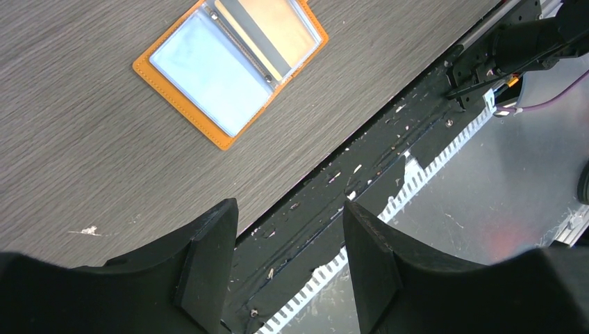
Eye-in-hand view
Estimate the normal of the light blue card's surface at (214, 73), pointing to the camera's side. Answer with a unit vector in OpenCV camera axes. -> x=0.42, y=0.20, z=-0.89
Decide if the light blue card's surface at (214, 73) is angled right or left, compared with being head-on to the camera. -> right
